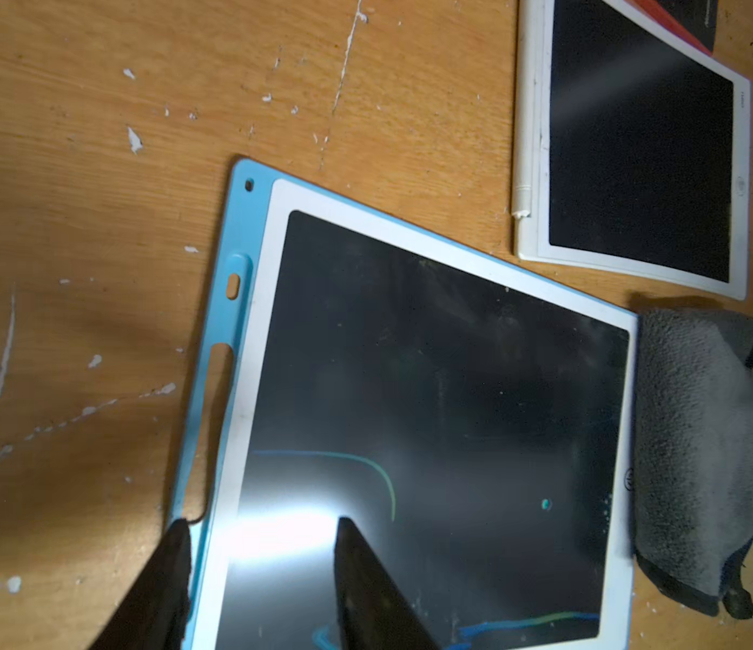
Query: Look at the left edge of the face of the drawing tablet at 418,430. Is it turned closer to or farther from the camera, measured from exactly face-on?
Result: closer
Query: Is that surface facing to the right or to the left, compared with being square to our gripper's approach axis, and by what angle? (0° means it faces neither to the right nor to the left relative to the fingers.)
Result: 22° right
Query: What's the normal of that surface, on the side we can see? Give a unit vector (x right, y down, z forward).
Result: x=0.62, y=0.00, z=-0.78
